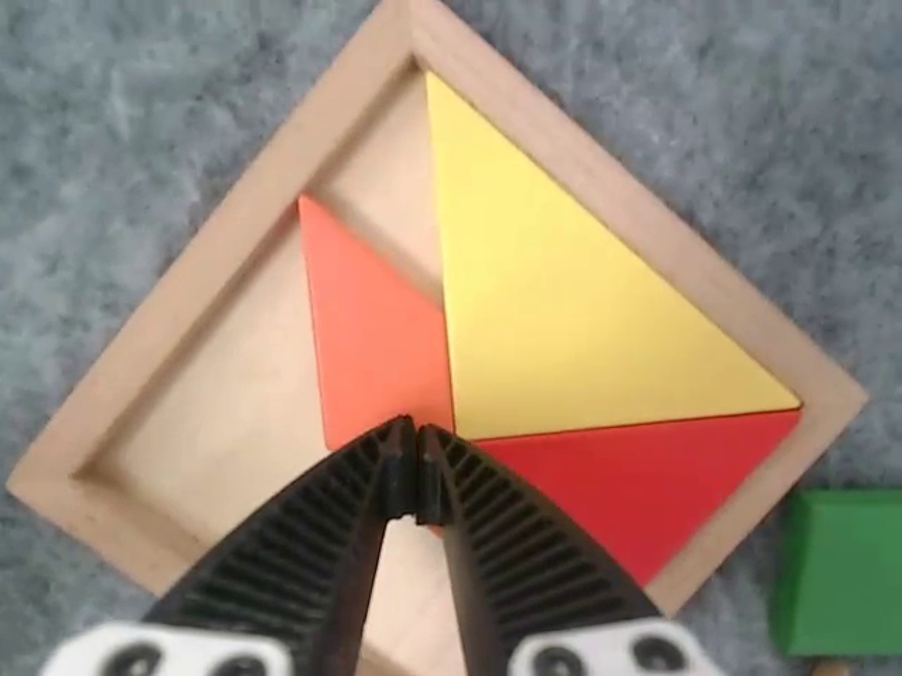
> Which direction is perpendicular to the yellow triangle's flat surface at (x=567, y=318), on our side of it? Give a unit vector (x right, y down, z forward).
x=0.01, y=0.12, z=-0.99
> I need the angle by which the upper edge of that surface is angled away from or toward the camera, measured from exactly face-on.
5° toward the camera.
